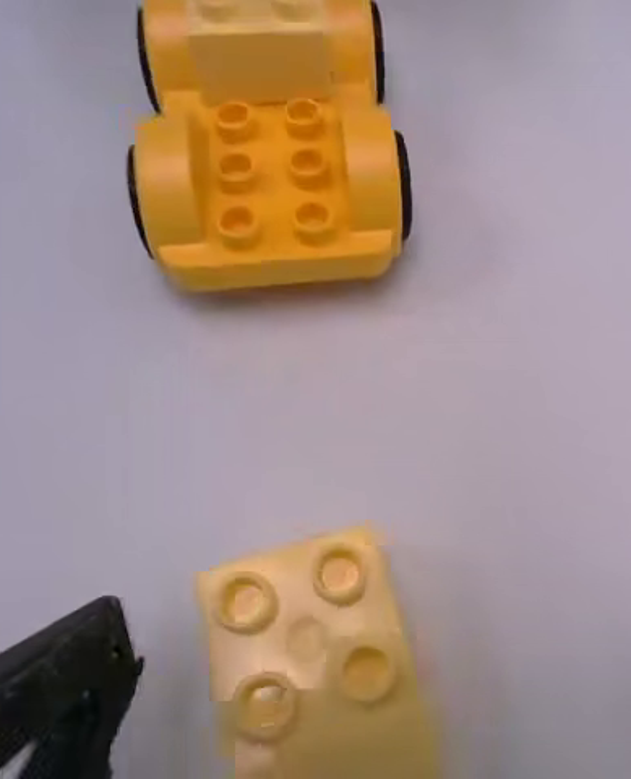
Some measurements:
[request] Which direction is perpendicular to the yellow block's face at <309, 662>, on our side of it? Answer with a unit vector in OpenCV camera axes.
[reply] x=-0.01, y=-0.39, z=-0.92
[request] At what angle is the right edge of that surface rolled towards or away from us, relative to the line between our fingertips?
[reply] 9 deg away from us.
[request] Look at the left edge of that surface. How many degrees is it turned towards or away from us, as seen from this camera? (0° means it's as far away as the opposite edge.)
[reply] 1 deg away from us.
